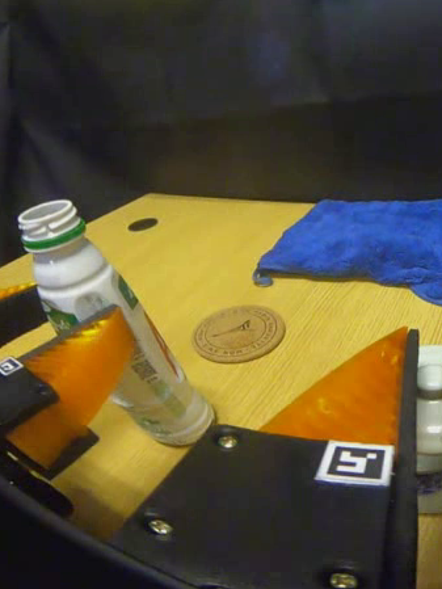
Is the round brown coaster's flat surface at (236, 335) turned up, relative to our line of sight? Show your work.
Normal (right, down, forward): x=-0.29, y=-0.81, z=-0.51
Result: Yes
